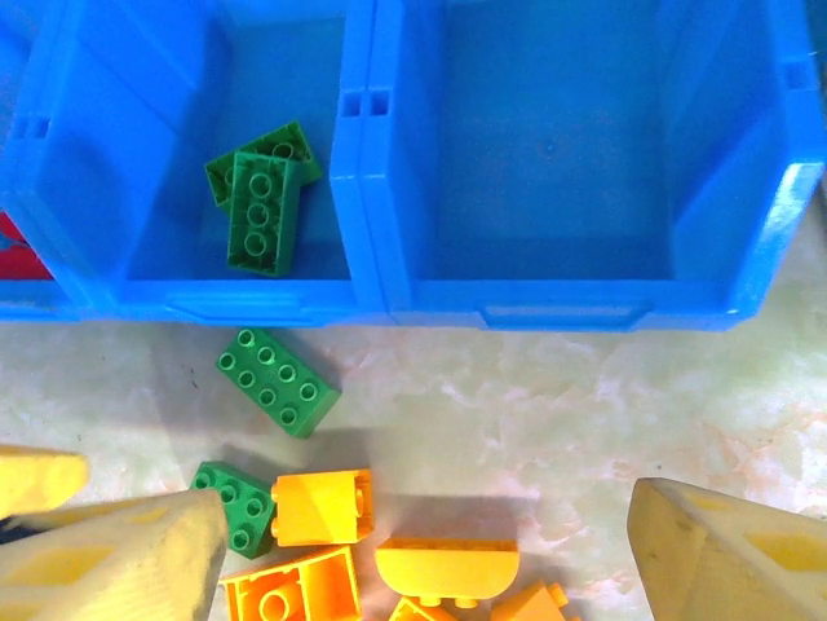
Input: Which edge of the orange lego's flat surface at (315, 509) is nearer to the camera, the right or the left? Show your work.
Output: Normal (right, down, forward): x=-0.19, y=-0.26, z=-0.95
Result: the right edge
